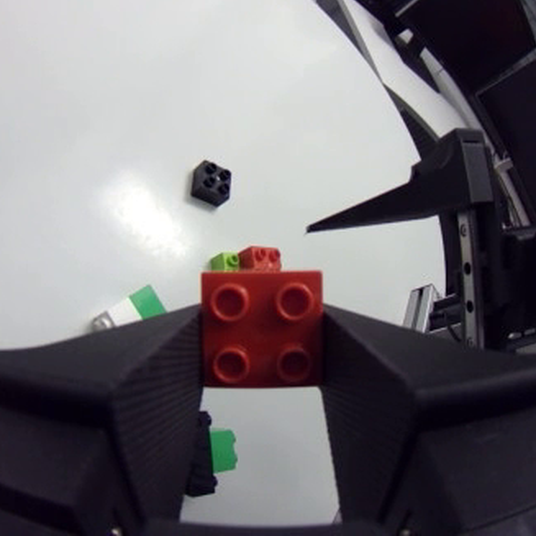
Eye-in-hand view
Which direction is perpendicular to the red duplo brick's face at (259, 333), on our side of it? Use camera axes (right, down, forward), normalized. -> (-0.01, -0.01, -1.00)
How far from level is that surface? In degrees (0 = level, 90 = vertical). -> 45 degrees.
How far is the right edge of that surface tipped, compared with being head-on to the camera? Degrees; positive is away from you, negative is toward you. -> -2
